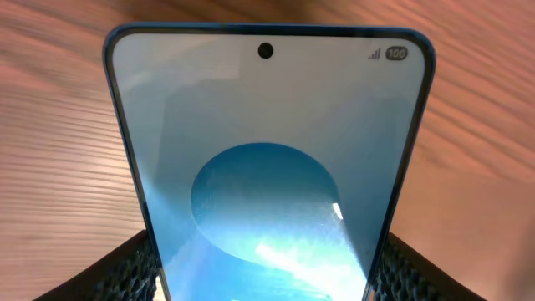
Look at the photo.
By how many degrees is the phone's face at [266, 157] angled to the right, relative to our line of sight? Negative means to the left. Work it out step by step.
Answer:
Normal (right, down, forward): x=-0.04, y=0.46, z=-0.89
Result: -3
